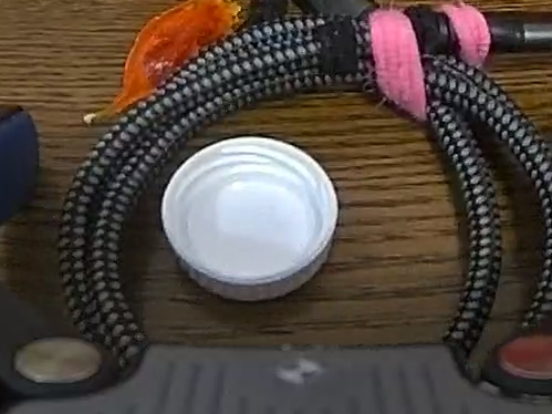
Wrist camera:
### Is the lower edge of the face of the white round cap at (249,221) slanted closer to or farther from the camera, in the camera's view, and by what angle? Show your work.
Normal (right, down, forward): (0.03, -0.47, -0.88)
Result: Closer by 27°.

